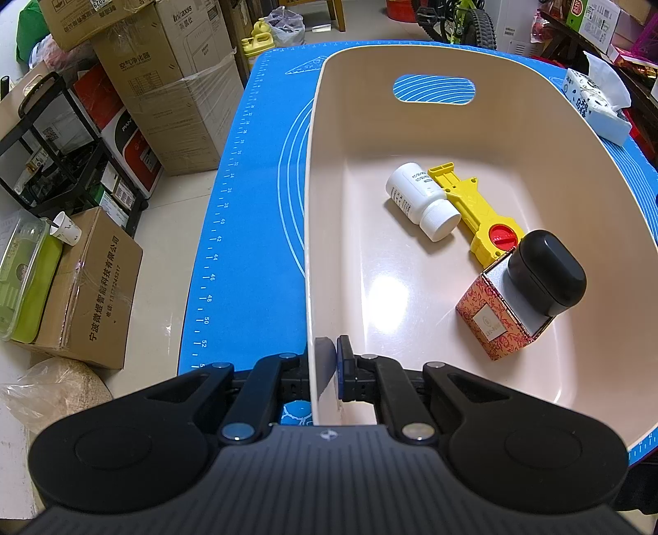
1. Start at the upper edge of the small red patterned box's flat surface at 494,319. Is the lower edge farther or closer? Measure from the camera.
farther
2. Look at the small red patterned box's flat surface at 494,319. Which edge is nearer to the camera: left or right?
right
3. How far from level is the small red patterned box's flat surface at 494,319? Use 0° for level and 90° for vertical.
86 degrees
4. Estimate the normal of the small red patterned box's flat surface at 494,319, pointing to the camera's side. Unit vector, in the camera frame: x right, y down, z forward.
(-0.87, 0.44, -0.21)
